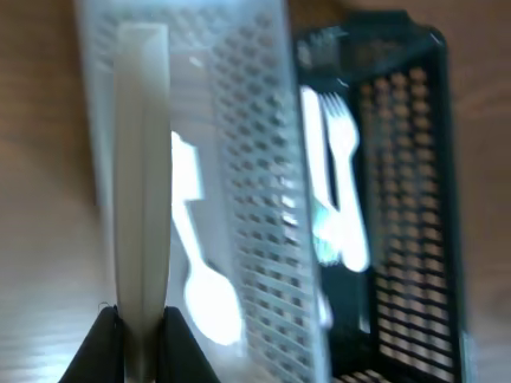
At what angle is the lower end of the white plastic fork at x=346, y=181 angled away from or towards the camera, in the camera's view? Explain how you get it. Ends: lower x=357, y=271; upper x=335, y=92
Axis, upper to lower (right, down, forward): [0.14, 0.98, 0.13]
Result: 8 degrees away
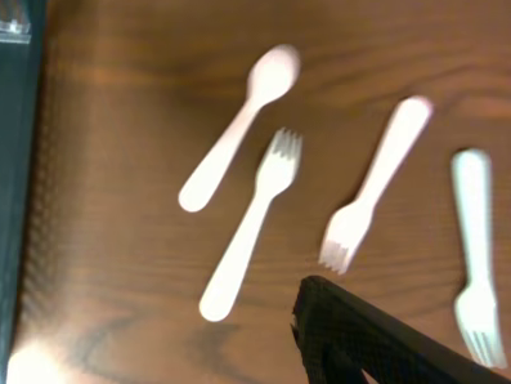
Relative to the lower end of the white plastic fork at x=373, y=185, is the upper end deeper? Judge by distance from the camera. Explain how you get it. Ends: upper x=424, y=97; lower x=326, y=266
Axis, lower to upper (right, down, forward): [0.50, -0.83, 0.24]
Result: yes
